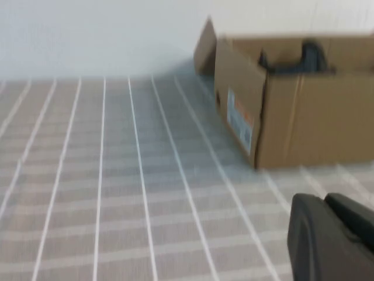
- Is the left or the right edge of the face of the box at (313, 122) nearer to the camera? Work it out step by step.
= Normal (right, down, forward): (0.15, 0.51, -0.84)
Result: Left.
